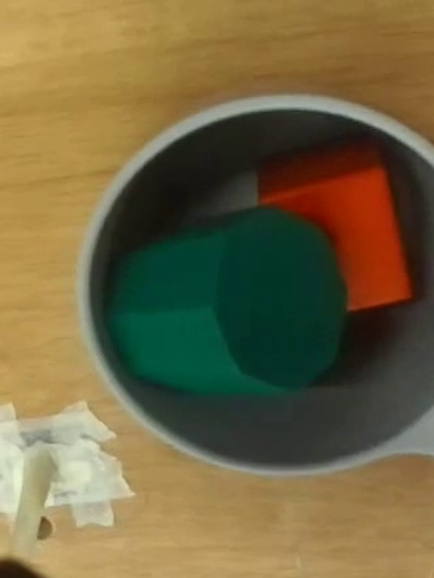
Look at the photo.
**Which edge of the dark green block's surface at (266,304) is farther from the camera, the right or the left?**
Right.

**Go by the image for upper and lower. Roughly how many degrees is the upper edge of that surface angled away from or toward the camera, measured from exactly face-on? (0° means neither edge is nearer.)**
Away by 4 deg.

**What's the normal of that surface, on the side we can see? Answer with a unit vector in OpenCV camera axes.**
[0.64, -0.07, -0.76]

